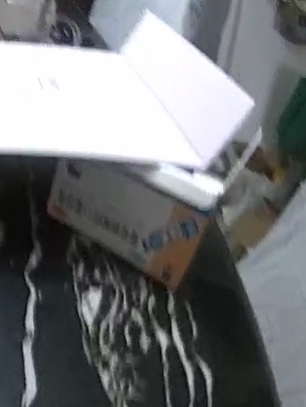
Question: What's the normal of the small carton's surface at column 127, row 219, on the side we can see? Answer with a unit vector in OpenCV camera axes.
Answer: x=-0.31, y=0.37, z=-0.88

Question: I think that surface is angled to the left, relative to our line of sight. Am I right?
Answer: yes

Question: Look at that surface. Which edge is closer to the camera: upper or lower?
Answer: the upper edge

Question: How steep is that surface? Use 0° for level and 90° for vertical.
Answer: 89 deg

